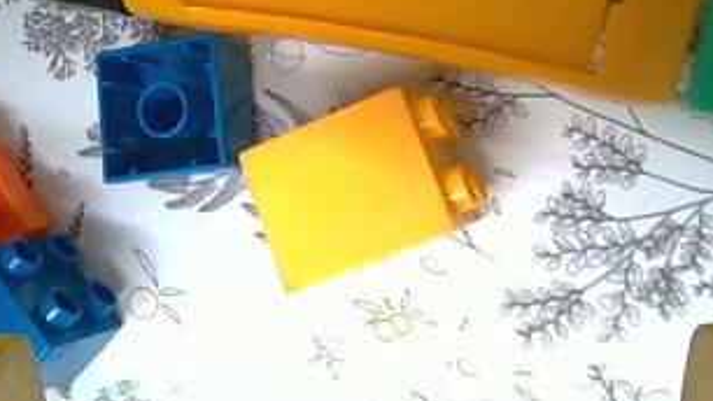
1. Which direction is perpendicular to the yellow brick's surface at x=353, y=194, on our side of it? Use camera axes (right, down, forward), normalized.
[-0.27, 0.04, -0.96]
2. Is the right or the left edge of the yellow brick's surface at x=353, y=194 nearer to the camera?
the right edge
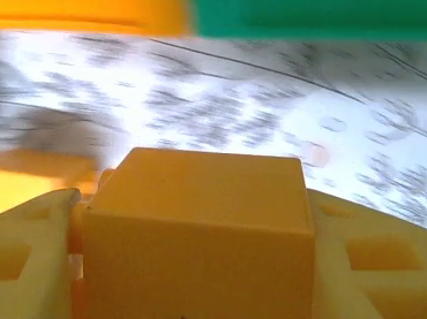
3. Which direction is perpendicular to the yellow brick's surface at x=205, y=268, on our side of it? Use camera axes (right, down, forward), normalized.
[-0.06, 0.41, -0.91]
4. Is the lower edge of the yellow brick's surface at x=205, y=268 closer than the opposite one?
no
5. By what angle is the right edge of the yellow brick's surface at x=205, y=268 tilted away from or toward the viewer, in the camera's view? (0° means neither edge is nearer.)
6° toward the viewer
